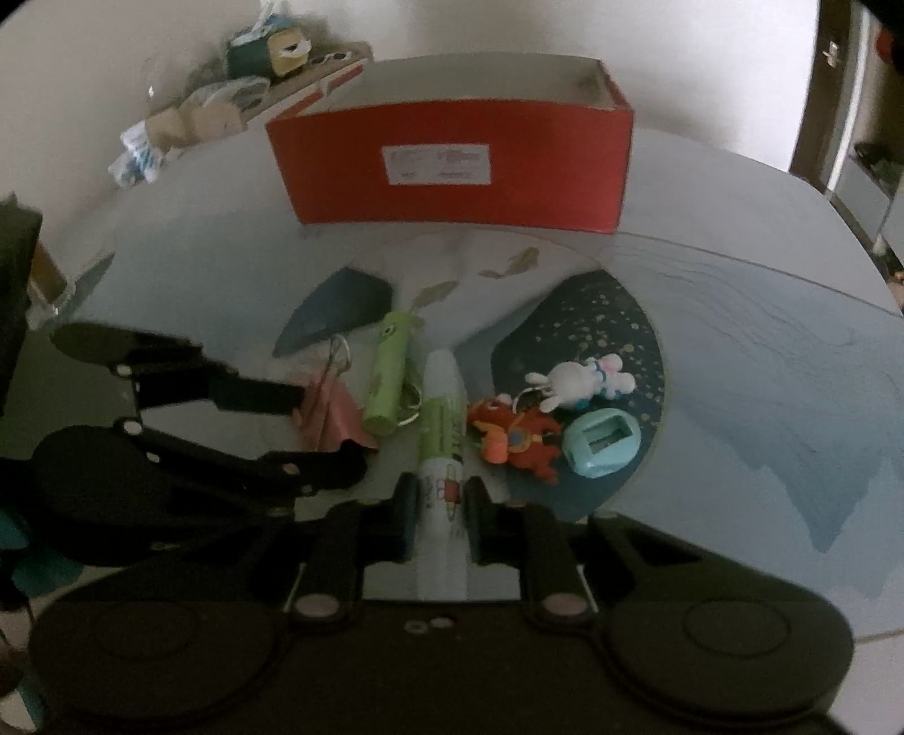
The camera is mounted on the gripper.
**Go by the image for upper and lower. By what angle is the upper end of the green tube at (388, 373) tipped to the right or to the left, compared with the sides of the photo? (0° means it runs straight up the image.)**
right by 9°

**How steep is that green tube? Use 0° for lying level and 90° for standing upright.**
8°

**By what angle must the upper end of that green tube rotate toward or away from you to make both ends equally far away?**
turn it toward me by 46°

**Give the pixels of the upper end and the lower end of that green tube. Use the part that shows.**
(398, 310) and (379, 436)

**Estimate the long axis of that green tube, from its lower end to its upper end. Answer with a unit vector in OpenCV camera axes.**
x=0.00, y=-0.70, z=0.72

